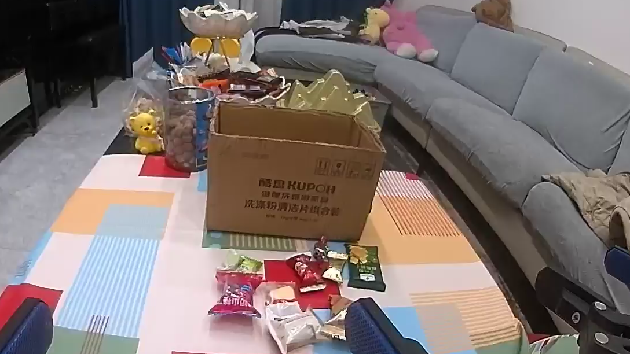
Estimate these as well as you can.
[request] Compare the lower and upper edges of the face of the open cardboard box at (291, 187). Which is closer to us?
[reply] The upper edge
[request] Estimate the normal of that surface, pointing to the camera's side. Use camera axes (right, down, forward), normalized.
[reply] [0.14, 0.49, -0.86]
